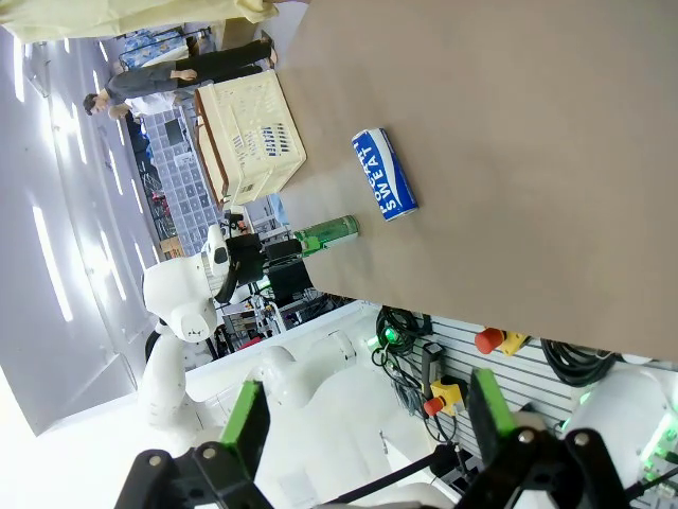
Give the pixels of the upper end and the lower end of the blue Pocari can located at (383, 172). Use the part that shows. (366, 129) and (401, 215)
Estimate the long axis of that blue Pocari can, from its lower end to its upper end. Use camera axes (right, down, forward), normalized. (-0.36, -0.93, 0.03)
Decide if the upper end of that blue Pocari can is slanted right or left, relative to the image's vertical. left
